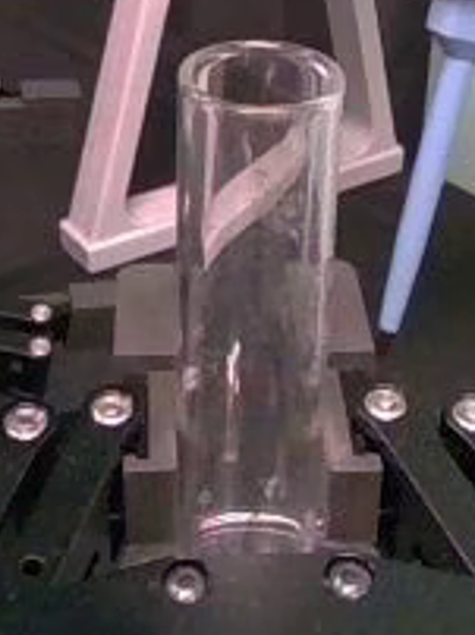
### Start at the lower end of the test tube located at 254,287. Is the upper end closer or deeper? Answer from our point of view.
closer

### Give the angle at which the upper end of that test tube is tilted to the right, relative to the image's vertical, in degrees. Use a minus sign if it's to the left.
1

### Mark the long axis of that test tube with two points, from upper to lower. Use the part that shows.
258,43 and 250,559

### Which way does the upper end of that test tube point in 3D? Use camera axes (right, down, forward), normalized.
[0.02, -0.90, -0.44]

